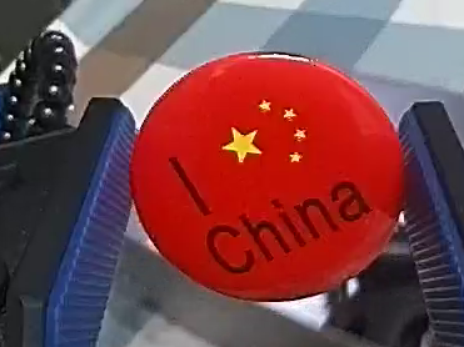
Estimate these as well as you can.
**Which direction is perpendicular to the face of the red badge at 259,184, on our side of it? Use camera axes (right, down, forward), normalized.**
x=-0.09, y=0.29, z=-0.95

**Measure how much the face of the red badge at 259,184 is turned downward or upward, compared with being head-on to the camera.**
18 deg downward

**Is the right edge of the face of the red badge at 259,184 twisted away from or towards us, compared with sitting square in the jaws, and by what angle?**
2 deg towards us

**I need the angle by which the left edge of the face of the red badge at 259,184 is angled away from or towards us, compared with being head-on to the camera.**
3 deg away from us

